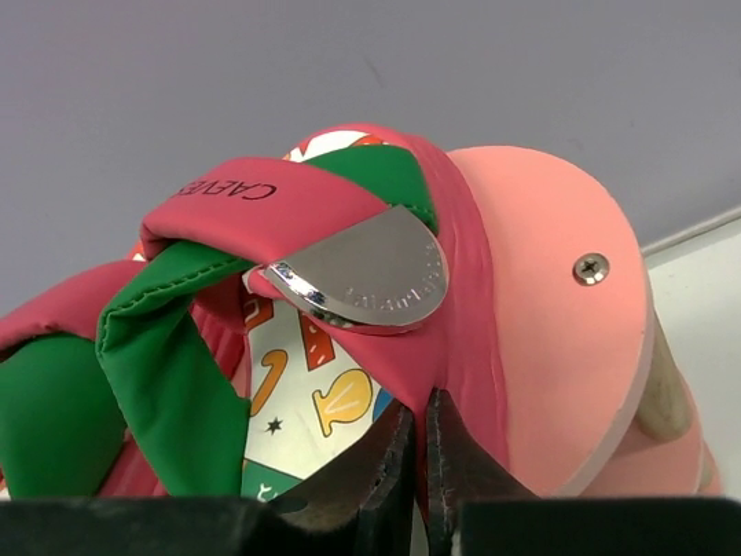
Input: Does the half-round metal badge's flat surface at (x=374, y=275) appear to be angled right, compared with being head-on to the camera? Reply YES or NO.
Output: YES
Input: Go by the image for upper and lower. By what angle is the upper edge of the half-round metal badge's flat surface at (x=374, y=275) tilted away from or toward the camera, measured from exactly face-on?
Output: 42 deg away
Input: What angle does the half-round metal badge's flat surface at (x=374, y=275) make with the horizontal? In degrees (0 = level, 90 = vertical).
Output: 53 deg
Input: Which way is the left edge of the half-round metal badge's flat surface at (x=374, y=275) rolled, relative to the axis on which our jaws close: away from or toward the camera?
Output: Toward
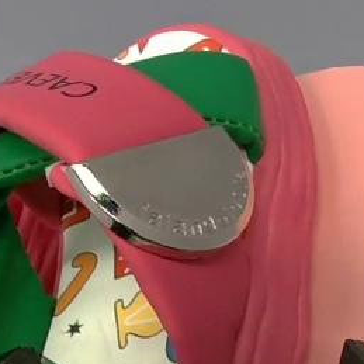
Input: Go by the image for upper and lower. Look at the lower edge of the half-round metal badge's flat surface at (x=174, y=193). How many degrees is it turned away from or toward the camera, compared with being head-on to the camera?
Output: 40 deg toward
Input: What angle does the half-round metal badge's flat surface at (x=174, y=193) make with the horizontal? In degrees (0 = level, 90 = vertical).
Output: 53 deg
